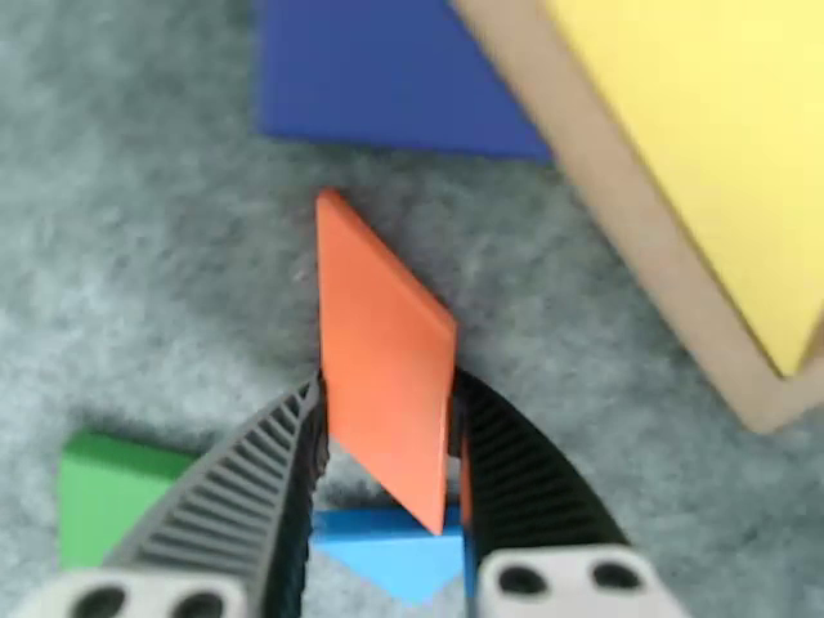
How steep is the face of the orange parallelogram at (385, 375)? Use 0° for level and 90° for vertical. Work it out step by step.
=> Normal (right, down, forward): [-0.28, 0.47, -0.84]
Up: [0.04, 0.48, -0.88]
Result: 19 deg
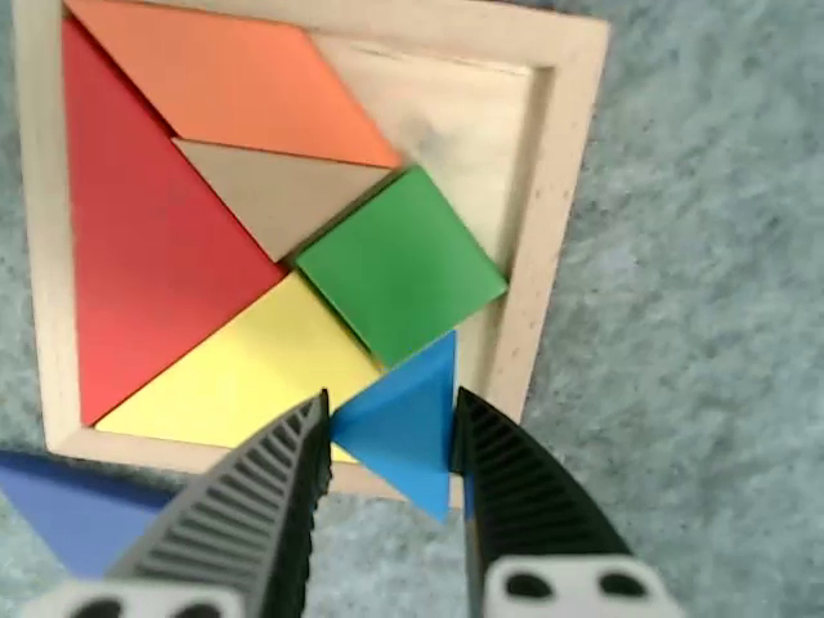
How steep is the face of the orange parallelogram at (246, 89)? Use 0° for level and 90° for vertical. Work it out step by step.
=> Normal (right, down, forward): [0.03, 0.51, -0.86]
Up: [0.07, 0.45, -0.89]
Result: 5 deg
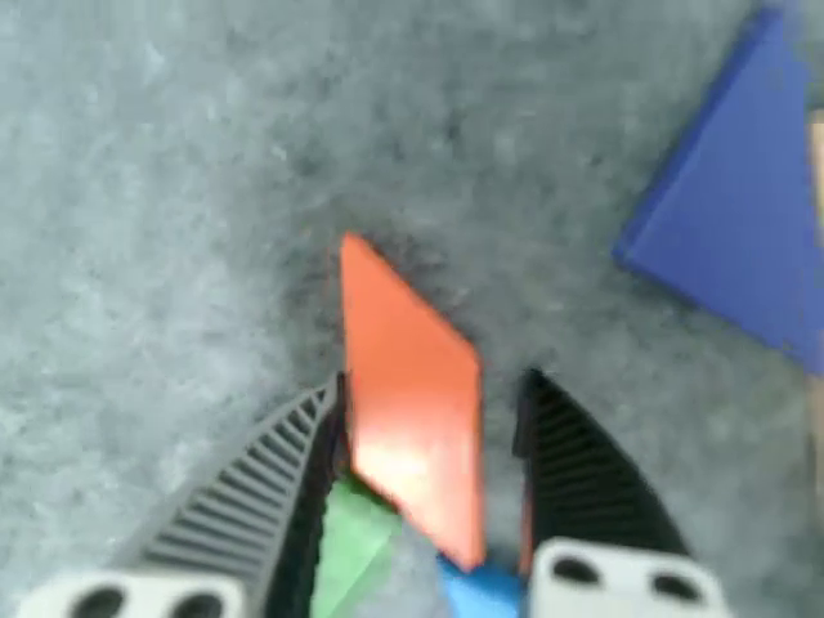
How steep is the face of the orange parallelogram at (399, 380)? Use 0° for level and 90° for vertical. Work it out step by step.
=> Normal (right, down, forward): [-0.05, 0.19, -0.98]
Up: [-0.02, 0.40, -0.92]
Result: 12 deg
